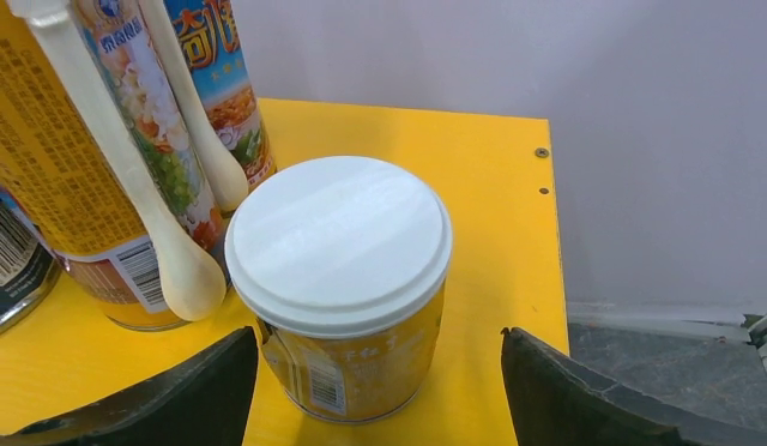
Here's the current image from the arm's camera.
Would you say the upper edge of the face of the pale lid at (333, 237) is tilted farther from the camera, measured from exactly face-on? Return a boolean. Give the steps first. Normal (right, down, forward): (0.01, -0.70, -0.72)
Result: true
